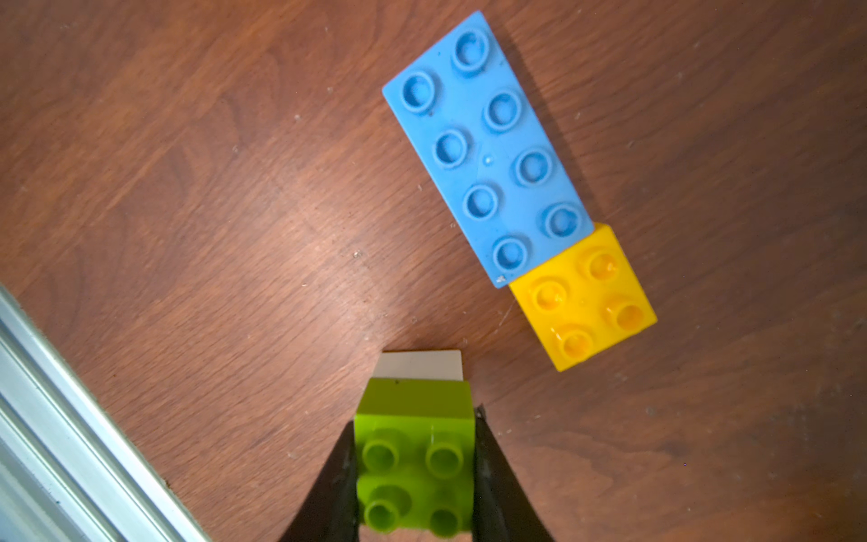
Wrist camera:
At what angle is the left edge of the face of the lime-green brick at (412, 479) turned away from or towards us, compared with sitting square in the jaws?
2 degrees away from us
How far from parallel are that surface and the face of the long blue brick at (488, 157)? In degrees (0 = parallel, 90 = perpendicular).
7 degrees
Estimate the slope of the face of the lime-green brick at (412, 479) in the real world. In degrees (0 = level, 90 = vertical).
9 degrees
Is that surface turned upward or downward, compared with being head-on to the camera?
downward
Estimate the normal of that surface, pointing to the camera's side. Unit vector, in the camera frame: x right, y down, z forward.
(-0.01, 0.09, -1.00)
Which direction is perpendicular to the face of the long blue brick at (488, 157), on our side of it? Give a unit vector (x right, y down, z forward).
(-0.06, 0.20, -0.98)
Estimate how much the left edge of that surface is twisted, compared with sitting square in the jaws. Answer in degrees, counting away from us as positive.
5
